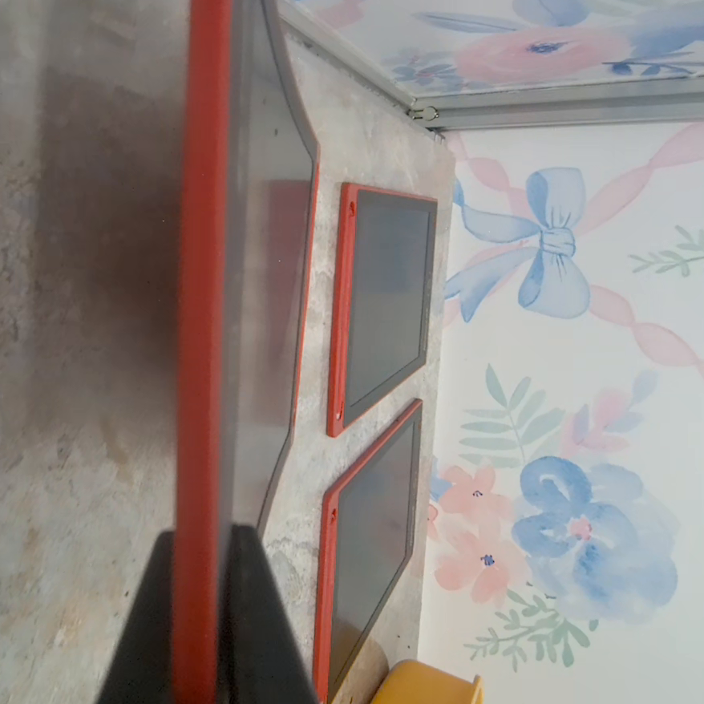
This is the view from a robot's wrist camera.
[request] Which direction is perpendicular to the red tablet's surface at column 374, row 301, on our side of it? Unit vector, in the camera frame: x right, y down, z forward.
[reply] [0.93, 0.17, -0.33]
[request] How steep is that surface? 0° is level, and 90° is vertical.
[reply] 1°.
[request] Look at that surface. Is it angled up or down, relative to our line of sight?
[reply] Down.
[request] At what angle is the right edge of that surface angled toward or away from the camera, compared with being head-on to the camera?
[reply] Away from the camera by 72°.
